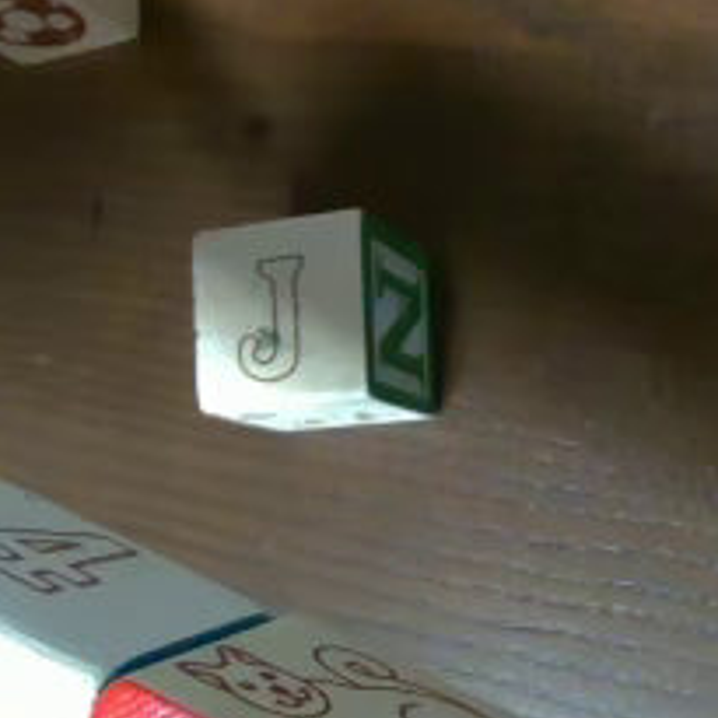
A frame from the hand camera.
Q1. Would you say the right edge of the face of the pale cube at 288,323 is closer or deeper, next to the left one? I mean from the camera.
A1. closer

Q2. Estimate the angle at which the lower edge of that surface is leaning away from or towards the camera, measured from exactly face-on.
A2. towards by 13°

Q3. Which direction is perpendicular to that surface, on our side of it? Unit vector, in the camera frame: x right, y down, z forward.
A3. x=-0.44, y=-0.17, z=-0.88

